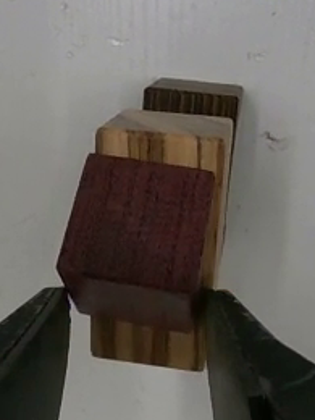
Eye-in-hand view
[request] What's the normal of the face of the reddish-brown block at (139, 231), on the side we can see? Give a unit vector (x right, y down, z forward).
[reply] (-0.08, -0.36, -0.93)
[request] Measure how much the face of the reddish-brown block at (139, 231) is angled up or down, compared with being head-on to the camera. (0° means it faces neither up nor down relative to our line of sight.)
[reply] 20 degrees up
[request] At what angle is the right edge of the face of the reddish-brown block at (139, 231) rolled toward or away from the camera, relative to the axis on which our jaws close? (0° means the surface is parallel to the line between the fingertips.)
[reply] 4 degrees toward
